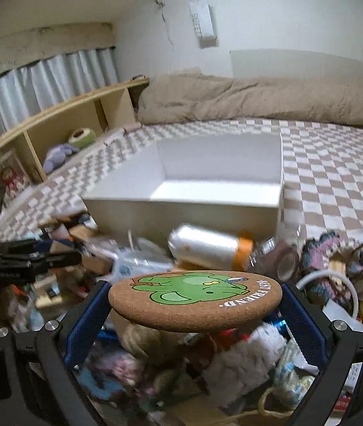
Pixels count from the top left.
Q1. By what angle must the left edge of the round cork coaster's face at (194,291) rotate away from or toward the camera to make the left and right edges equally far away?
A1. Turn it 2 deg away from the camera.

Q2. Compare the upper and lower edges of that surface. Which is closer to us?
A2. Lower.

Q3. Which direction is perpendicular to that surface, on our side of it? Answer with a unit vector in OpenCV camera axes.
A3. (0.01, -1.00, 0.09)

